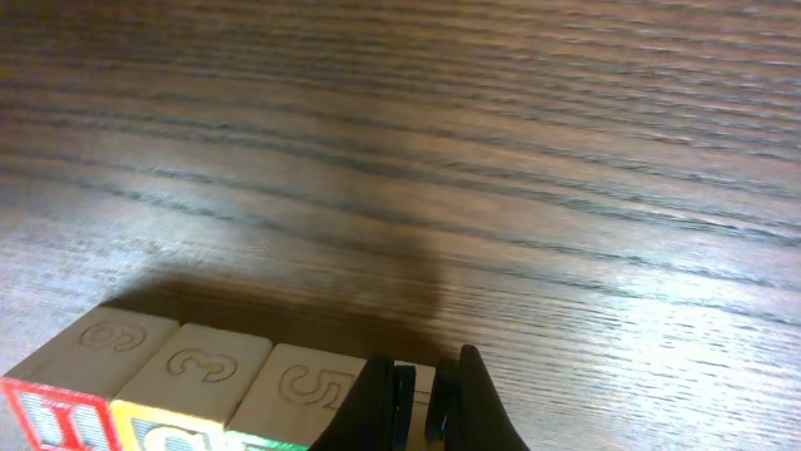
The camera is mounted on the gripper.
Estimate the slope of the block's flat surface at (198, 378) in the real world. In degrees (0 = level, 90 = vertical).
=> 87°
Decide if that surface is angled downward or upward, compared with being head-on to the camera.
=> up
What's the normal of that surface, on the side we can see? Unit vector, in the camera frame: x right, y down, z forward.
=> [0.09, -0.87, -0.48]
